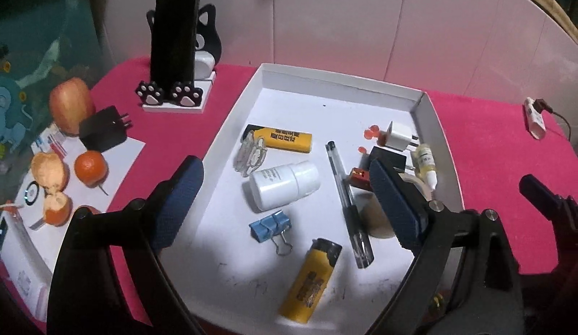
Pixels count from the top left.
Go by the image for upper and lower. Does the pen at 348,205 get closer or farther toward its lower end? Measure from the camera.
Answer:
Closer
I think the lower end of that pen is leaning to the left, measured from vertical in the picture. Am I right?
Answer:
No
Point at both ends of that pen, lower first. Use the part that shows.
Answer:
366,268 and 329,141
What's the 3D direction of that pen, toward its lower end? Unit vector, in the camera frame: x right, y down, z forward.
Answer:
[0.12, 0.82, -0.56]
